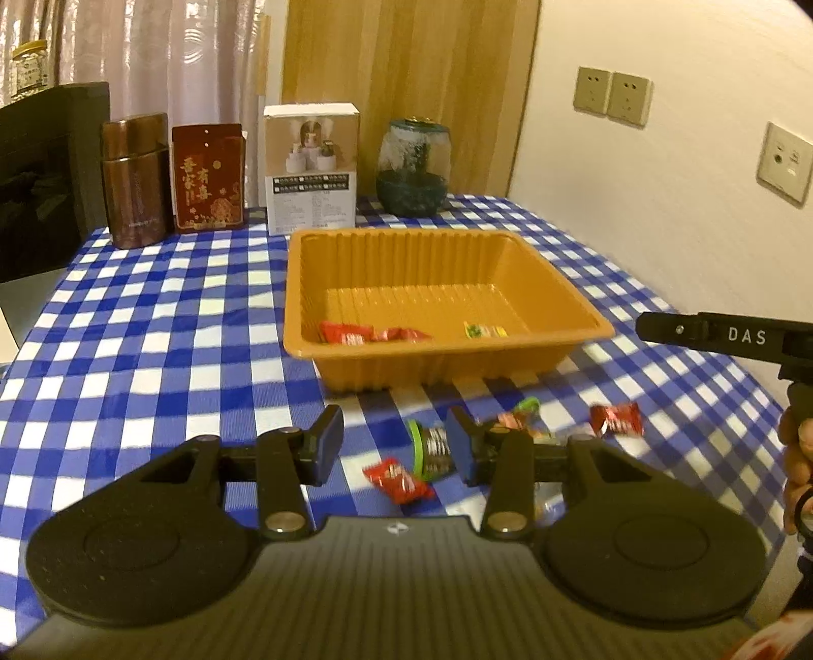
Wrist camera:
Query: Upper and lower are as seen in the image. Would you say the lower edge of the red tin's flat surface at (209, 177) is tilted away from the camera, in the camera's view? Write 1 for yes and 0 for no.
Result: 1
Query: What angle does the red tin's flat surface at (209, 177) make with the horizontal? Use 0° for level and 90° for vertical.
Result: 90°
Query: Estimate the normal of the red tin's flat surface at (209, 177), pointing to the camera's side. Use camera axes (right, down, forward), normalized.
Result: (0.36, 0.59, -0.72)
